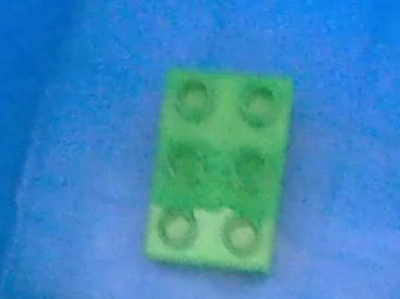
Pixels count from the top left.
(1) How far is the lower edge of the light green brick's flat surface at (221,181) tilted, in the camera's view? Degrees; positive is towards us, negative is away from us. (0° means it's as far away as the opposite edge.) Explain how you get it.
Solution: Normal (right, down, forward): [0.09, -0.07, -0.99]
Result: 2
